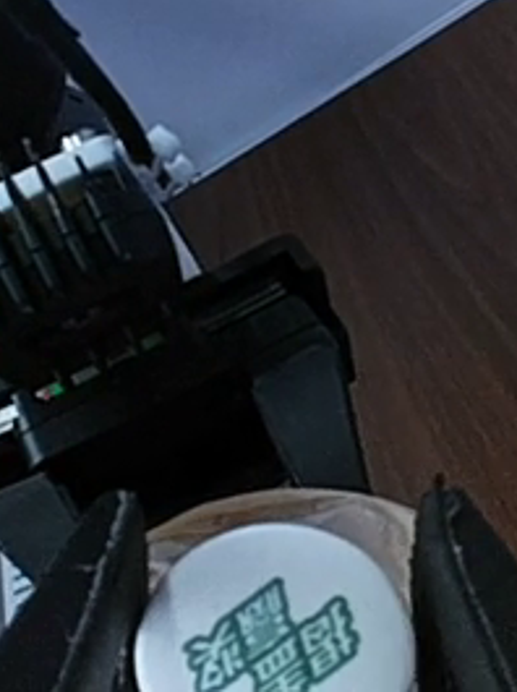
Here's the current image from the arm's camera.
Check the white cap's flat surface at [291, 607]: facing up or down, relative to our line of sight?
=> Up
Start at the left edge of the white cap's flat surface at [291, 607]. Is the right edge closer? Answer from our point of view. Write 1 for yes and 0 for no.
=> 1
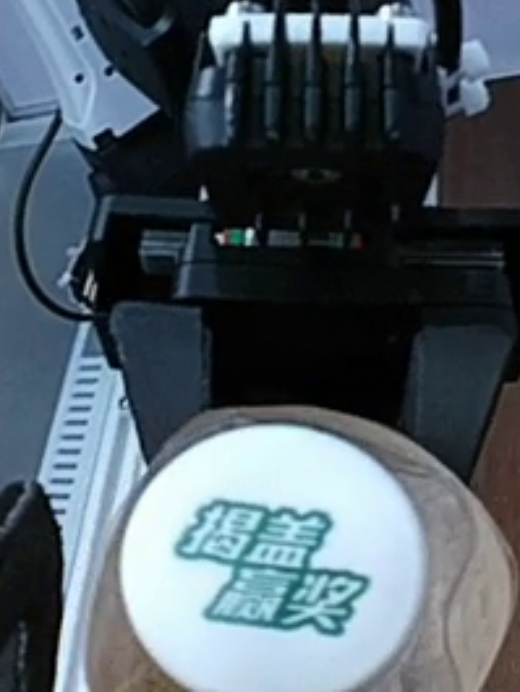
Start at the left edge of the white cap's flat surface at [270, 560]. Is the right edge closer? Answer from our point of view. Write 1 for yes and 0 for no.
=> 1
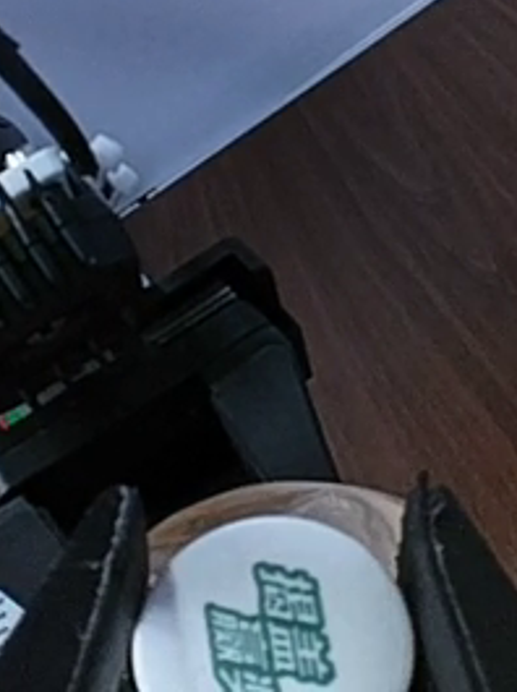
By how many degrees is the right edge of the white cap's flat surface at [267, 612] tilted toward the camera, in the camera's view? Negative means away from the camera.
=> -1
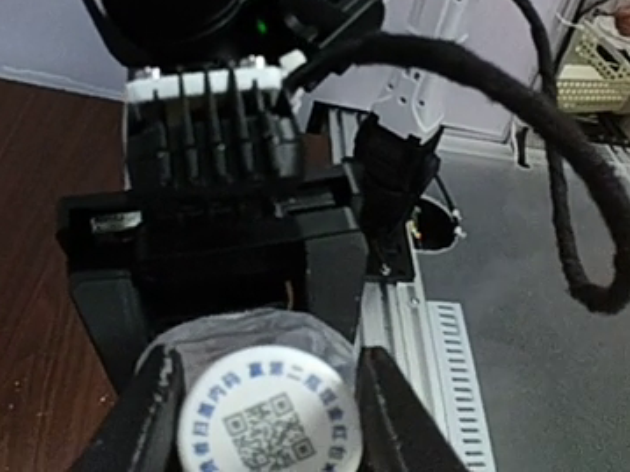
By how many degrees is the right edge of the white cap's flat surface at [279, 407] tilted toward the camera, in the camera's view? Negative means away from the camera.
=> -6
